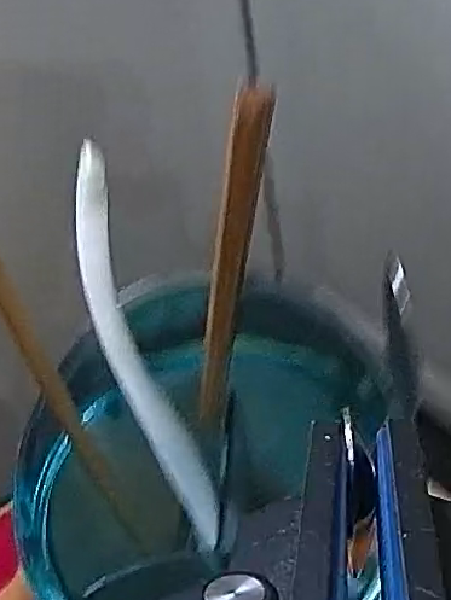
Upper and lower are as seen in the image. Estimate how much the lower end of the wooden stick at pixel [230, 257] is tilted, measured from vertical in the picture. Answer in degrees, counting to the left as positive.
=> 9
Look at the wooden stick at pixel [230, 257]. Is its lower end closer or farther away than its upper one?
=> Farther away.
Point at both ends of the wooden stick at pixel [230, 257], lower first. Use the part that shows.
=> [207, 430] and [259, 85]
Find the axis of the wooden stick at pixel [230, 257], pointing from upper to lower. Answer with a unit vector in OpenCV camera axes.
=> [-0.13, 0.87, 0.47]
